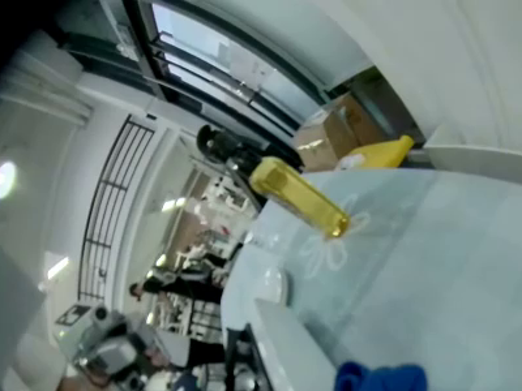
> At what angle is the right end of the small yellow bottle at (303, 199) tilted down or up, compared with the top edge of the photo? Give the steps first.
Ends: right (345, 231); left (256, 167)
Result: 36 degrees down
